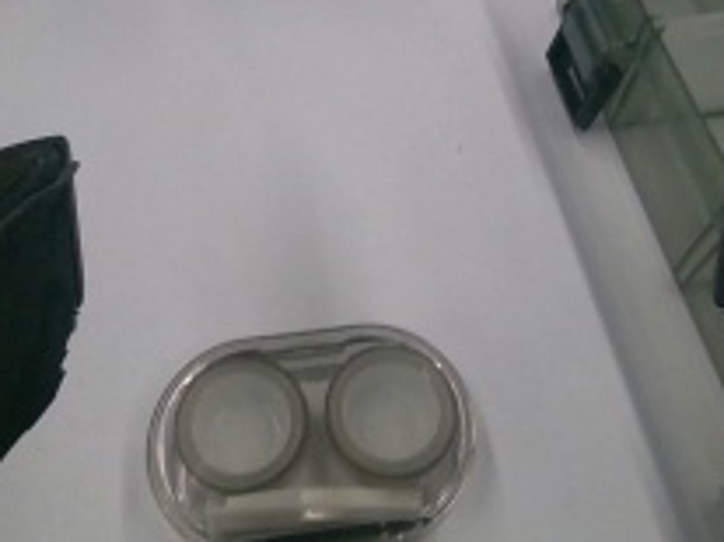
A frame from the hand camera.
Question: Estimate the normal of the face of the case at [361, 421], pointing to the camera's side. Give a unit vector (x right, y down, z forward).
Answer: x=0.00, y=-0.38, z=-0.92

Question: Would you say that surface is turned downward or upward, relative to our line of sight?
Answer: Up.

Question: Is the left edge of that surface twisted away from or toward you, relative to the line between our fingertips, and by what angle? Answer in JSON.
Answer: {"direction": "away", "degrees": 2}

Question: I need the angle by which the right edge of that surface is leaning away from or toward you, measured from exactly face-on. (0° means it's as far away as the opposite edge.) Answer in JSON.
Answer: {"direction": "none", "degrees": 0}

